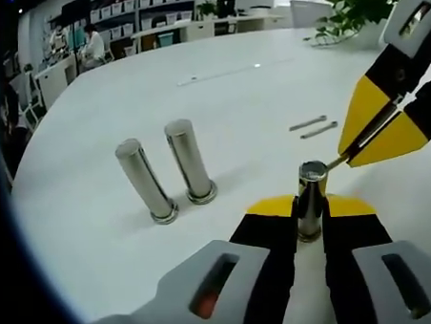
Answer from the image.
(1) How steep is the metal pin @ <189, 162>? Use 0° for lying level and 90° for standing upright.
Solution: 89°
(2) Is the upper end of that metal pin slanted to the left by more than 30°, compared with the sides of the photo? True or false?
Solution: False
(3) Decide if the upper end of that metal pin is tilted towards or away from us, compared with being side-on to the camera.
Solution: Towards
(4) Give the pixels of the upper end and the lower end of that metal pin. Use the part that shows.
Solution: <176, 120> and <207, 203>
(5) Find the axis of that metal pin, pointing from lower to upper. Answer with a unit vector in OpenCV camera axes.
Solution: [-0.21, -0.74, -0.64]
